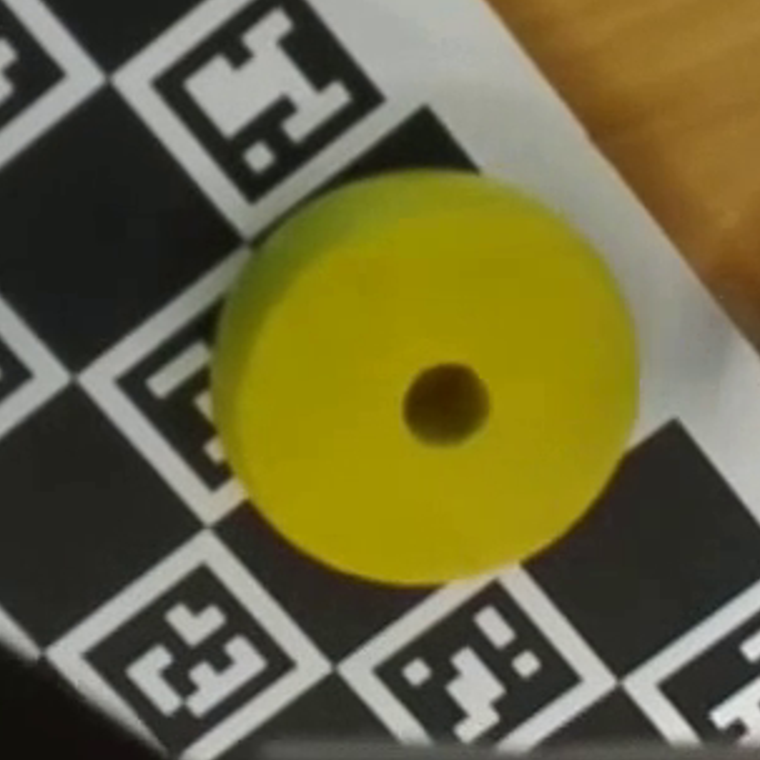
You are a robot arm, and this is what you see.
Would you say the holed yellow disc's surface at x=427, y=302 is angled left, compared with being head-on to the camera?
nope

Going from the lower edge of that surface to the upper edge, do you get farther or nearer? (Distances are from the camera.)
nearer

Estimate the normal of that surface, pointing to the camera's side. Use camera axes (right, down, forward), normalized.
x=0.24, y=0.41, z=-0.88

